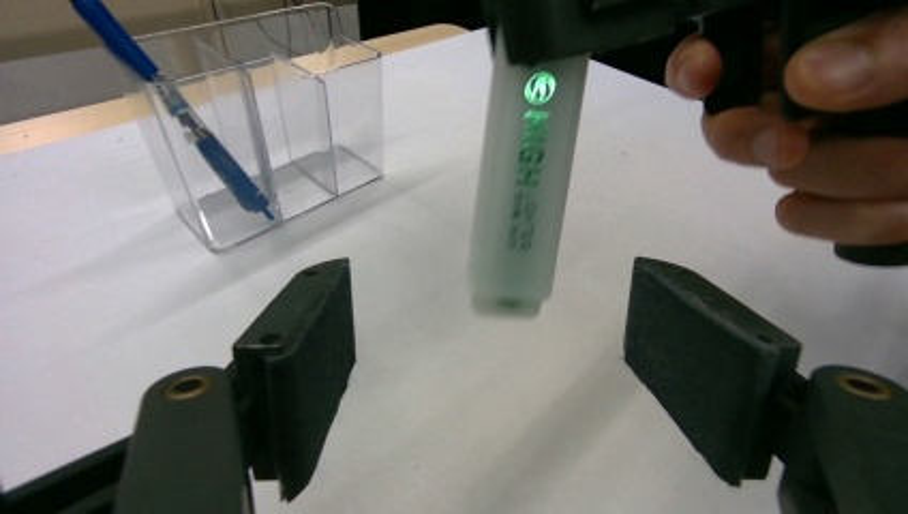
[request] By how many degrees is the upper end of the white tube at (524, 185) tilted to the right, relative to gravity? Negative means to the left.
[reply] -3
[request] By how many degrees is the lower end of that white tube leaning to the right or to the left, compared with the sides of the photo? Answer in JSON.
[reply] {"direction": "left", "degrees": 9}
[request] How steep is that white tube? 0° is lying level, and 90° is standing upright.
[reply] 63°.
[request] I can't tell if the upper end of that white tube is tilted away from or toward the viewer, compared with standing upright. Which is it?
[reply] Away.
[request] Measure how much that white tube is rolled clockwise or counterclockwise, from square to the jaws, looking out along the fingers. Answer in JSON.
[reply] {"direction": "CW", "degrees": 6}
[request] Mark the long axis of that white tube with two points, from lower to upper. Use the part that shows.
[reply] (503, 315) and (546, 42)
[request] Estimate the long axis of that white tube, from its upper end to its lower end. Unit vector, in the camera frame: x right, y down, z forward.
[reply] (-0.11, 0.95, 0.29)
